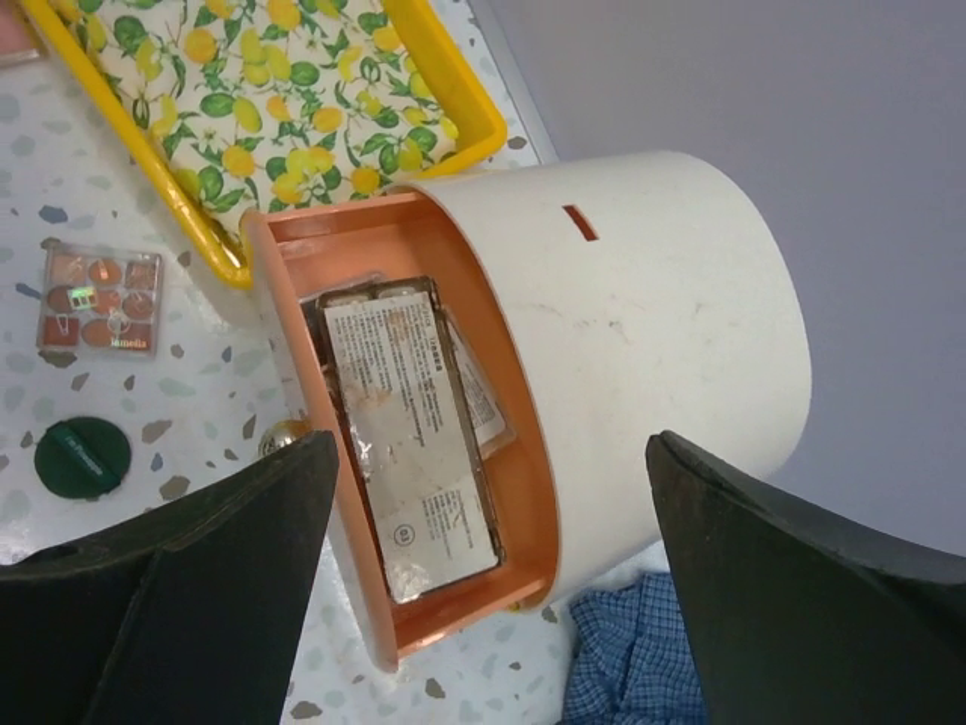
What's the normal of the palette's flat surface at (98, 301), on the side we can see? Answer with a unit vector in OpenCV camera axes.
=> (0.37, -0.13, -0.92)
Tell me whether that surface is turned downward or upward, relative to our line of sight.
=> Up.
